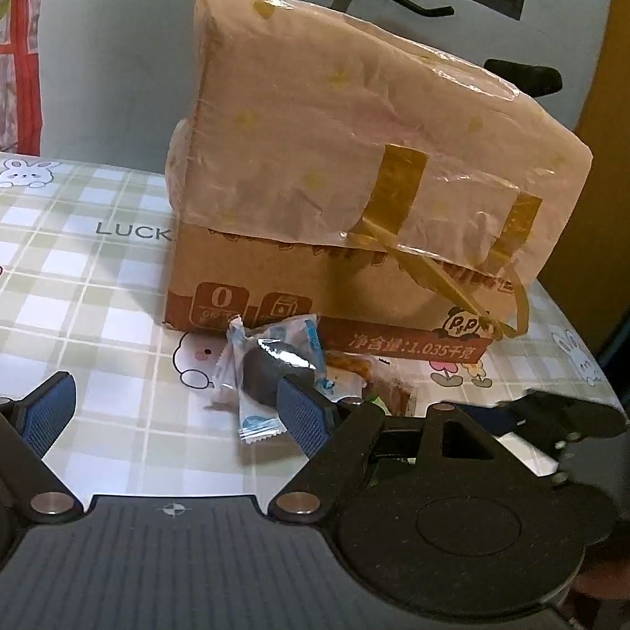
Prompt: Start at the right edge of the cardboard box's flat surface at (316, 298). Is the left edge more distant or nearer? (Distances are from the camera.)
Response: nearer

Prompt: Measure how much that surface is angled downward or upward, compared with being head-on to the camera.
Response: 43° down

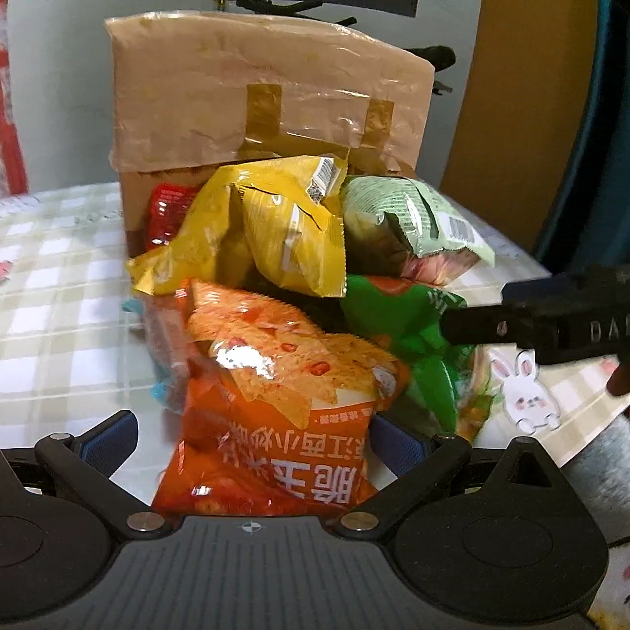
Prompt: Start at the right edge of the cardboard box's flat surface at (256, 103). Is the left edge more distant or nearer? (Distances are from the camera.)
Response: nearer

